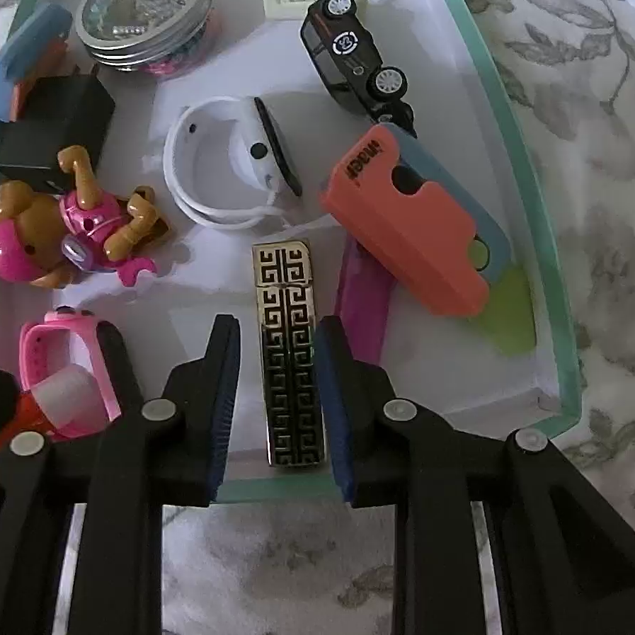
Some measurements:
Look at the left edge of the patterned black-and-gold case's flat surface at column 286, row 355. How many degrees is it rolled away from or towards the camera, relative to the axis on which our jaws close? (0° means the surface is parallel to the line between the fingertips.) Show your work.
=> Normal (right, down, forward): x=-0.04, y=-0.05, z=-1.00
Line between the fingertips: x=0.99, y=-0.01, z=0.11
Result: 8 degrees away
